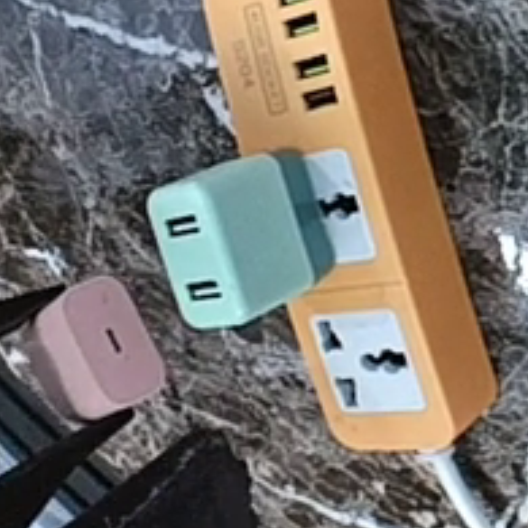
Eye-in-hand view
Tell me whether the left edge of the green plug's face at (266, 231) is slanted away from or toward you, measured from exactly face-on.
Toward
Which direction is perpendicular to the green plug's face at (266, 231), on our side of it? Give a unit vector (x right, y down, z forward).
(0.72, -0.13, -0.68)
